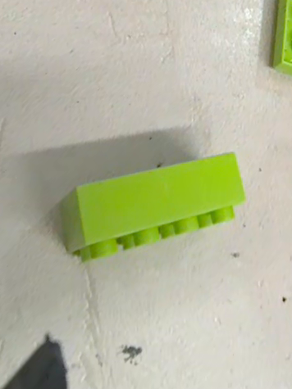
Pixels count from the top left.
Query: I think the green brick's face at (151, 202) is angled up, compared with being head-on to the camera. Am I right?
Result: Yes
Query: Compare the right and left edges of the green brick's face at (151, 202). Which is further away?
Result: The right edge
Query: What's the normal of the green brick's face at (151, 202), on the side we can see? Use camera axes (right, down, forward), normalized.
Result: x=0.28, y=-0.15, z=-0.95
